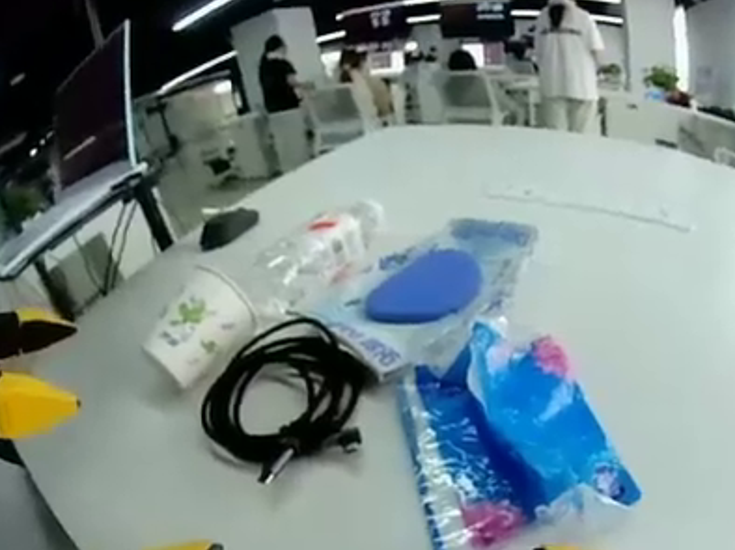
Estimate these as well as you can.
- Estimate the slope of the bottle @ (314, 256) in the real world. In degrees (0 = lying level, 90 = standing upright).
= 1 degree
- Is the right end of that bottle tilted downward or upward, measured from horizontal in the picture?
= upward
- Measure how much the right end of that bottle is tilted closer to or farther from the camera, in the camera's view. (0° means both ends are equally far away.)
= 38 degrees farther from the camera
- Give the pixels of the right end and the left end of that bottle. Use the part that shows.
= (381, 207) and (250, 307)
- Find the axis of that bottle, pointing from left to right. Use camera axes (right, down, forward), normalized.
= (0.56, -0.51, 0.65)
